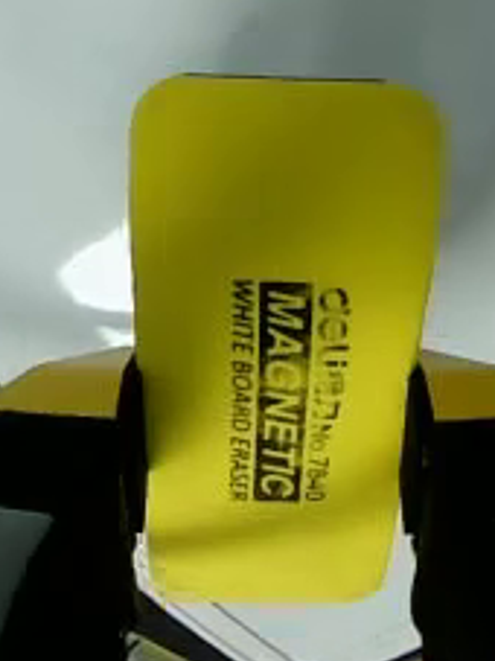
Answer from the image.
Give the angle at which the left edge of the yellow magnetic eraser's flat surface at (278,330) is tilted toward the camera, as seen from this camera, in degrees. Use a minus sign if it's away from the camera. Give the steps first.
Normal (right, down, forward): (-0.08, 0.37, -0.93)
Result: -2
